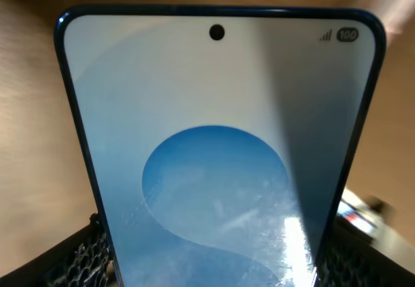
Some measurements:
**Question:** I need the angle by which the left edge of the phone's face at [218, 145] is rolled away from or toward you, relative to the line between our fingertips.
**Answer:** 3° away from me.

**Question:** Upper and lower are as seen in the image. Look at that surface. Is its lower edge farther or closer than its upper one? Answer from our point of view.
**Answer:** Farther.

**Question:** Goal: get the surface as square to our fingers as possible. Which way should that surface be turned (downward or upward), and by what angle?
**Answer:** Turn it 2° downward.

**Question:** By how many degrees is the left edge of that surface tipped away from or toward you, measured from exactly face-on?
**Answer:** 3° away from me.

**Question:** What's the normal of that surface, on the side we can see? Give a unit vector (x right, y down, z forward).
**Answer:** (-0.09, 0.40, -0.91)

